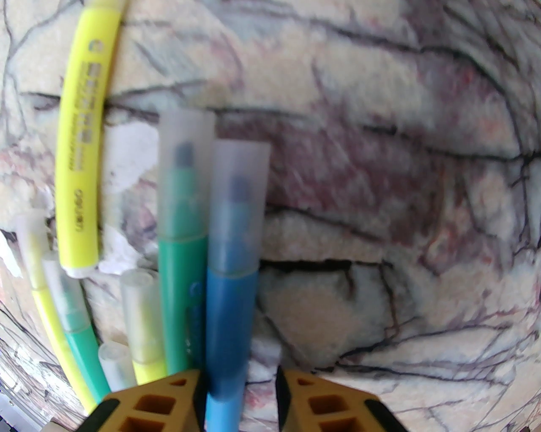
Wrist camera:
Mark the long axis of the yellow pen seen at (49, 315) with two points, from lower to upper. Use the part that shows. (92, 411) and (24, 211)
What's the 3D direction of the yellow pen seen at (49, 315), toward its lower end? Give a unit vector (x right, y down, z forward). [0.02, 0.98, 0.19]
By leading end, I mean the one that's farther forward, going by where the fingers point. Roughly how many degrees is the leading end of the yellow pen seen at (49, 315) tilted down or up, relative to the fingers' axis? 74° up
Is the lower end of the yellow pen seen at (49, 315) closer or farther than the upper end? farther
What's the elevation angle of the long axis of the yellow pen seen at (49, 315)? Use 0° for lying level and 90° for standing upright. 3°
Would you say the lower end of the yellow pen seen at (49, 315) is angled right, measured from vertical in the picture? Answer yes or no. yes
